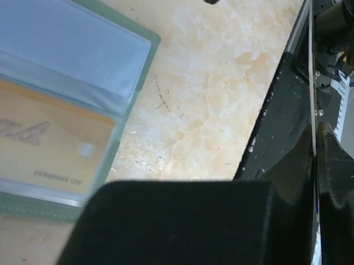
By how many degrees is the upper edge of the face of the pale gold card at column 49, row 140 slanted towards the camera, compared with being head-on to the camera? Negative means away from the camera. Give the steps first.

Normal (right, down, forward): x=0.46, y=-0.24, z=-0.85
Result: -14

